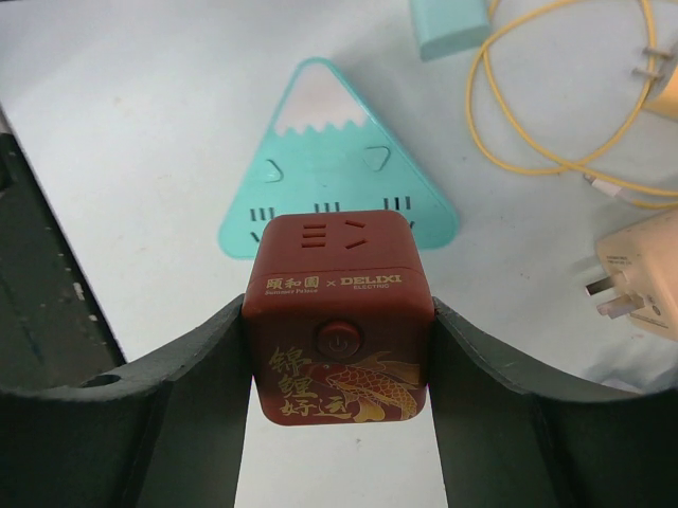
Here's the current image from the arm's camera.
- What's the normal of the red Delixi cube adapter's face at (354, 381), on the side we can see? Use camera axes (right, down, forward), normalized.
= (0.00, 0.45, -0.89)
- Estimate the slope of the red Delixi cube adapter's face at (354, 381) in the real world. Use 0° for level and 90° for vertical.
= 29°.
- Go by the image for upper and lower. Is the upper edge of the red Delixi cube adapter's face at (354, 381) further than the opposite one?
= No.
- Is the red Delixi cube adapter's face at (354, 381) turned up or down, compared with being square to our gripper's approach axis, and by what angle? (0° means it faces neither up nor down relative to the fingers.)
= Up by 23°.
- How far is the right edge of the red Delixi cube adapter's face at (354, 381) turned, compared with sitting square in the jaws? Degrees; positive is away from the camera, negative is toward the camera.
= 1
